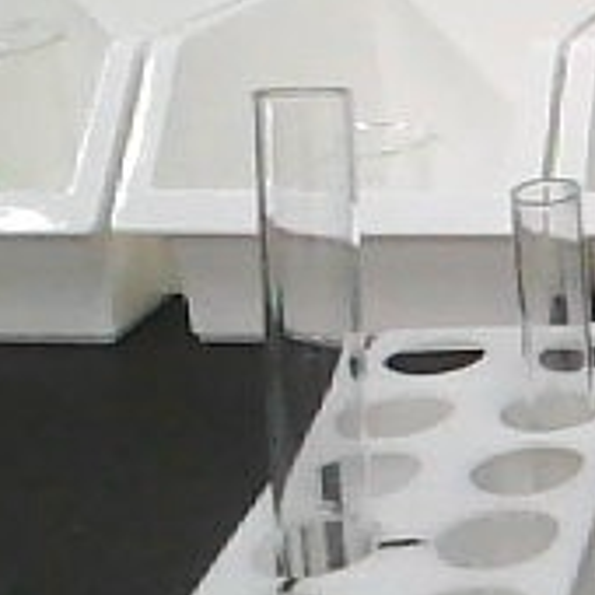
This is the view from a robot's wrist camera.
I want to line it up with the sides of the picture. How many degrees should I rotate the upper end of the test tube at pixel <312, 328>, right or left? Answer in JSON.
{"turn": "right", "degrees": 1}
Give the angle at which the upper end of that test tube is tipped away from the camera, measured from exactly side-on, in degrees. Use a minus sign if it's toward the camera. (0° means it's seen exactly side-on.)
-6
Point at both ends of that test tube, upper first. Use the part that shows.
<307, 88> and <317, 573>
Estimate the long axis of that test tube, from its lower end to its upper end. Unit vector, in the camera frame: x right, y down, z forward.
[-0.04, -1.00, -0.09]
